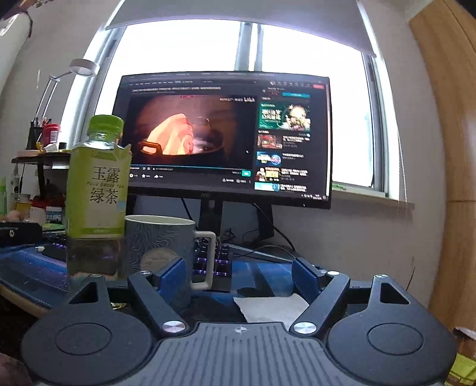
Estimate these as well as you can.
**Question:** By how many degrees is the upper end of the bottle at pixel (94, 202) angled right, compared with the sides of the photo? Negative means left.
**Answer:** 4

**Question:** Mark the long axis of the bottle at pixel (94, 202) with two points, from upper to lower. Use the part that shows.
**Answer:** (108, 115) and (95, 291)

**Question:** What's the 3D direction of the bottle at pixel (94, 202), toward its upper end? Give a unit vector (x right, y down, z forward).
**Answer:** [0.06, -0.99, 0.11]

